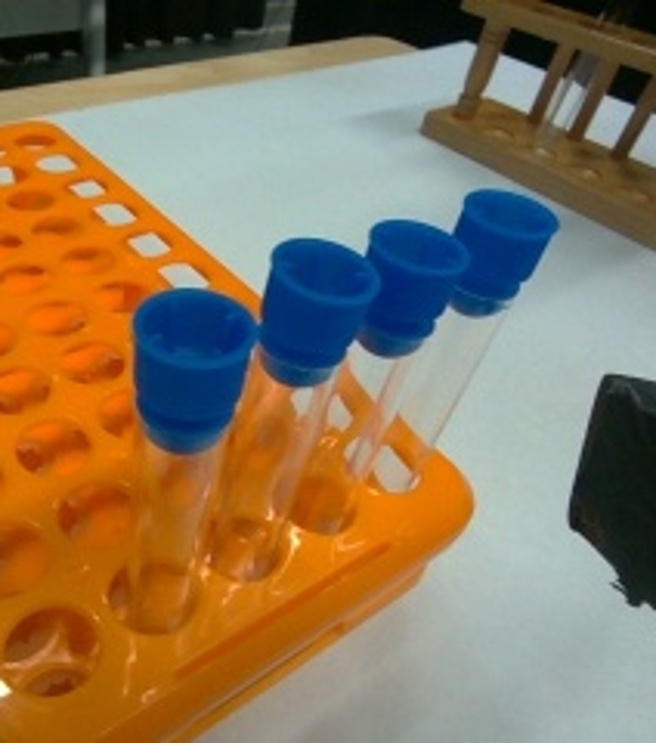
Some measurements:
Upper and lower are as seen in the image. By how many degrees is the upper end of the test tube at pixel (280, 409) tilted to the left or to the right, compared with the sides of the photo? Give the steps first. Ends: upper (331, 242); lower (229, 576)
Result: 17 degrees right
